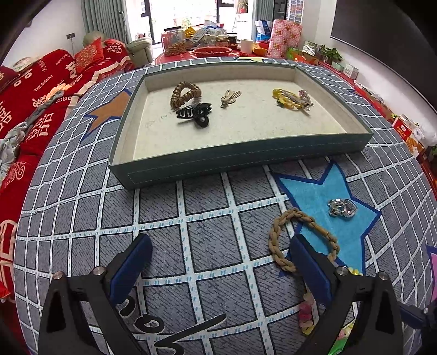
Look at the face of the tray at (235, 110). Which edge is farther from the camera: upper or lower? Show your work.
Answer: Normal (right, down, forward): x=-0.01, y=-0.57, z=-0.82
Result: upper
